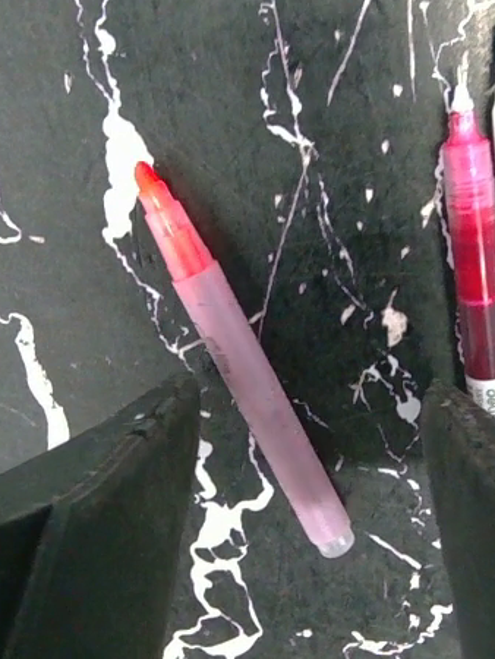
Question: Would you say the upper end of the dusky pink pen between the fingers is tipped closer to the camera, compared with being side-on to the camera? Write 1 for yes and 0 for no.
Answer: 1

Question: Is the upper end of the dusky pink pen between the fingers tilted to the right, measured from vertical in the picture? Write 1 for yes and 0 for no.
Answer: 0

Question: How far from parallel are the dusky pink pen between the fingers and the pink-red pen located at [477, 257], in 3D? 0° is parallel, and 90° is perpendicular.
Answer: 14°.

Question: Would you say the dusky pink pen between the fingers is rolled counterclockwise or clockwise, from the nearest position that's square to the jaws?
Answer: CCW.

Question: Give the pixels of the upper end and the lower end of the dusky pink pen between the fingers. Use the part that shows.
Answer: [138, 163] and [339, 556]

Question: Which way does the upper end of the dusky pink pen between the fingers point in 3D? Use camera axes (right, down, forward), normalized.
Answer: [-0.43, -0.87, -0.25]

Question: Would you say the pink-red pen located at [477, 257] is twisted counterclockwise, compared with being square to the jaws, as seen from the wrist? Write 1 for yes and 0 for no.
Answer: 1

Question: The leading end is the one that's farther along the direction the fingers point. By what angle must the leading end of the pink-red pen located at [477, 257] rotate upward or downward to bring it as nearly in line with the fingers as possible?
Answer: Turn it down by 60°.

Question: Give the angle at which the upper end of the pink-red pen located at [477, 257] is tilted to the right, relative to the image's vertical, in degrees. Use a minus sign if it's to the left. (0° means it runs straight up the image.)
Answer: -5

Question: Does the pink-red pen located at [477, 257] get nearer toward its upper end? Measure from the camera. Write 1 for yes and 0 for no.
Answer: 1

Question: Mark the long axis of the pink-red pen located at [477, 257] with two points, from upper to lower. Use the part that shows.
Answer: [460, 85] and [492, 424]

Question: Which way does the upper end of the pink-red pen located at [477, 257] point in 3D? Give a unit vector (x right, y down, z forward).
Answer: [-0.21, -0.91, -0.35]

